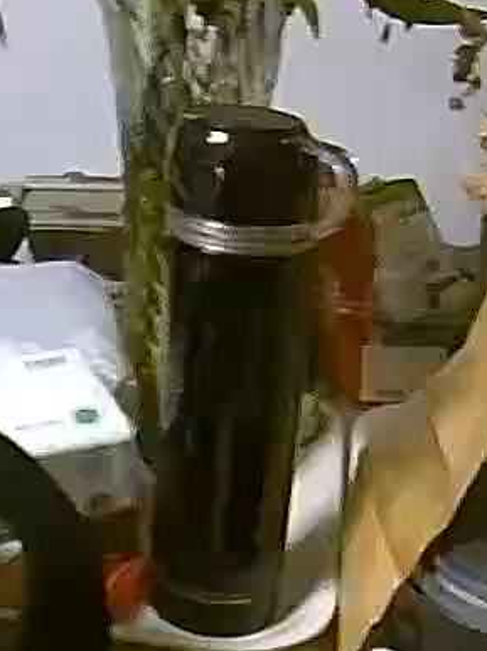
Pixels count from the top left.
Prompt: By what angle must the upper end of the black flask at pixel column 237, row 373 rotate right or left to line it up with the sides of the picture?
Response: turn it left by 6 degrees

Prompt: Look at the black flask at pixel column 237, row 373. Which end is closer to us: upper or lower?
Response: the upper end

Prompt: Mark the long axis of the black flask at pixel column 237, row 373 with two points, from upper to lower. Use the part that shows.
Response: column 257, row 107 and column 205, row 640

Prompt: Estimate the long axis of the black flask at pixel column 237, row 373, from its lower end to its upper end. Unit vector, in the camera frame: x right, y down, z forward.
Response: [0.11, -0.92, -0.37]

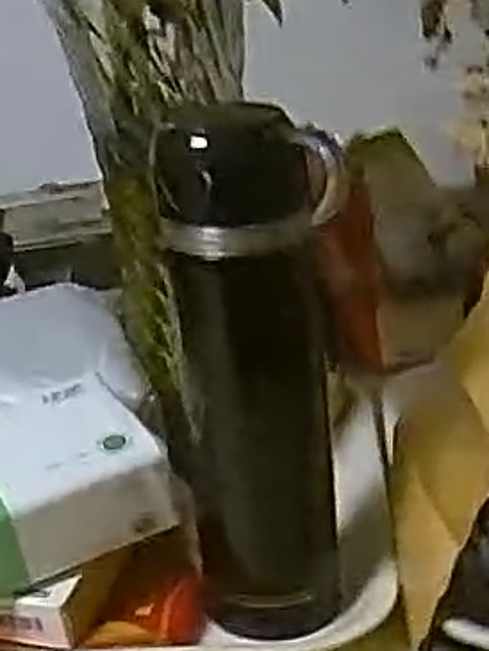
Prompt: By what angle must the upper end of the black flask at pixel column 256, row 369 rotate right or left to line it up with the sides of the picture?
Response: turn it right by 4 degrees

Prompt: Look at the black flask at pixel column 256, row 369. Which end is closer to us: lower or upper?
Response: the upper end

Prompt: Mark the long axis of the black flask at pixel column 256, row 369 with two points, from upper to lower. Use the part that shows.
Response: column 233, row 103 and column 270, row 639

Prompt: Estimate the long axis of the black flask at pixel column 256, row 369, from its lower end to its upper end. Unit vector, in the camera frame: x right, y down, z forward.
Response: [-0.05, -0.91, -0.40]

